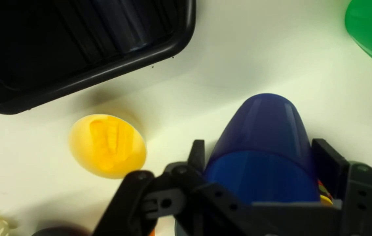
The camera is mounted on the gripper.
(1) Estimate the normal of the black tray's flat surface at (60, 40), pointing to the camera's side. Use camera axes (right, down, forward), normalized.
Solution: (-0.10, 0.47, -0.88)
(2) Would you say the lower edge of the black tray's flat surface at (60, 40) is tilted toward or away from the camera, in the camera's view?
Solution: away from the camera
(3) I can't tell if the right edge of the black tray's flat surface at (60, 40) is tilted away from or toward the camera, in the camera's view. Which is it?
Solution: toward the camera
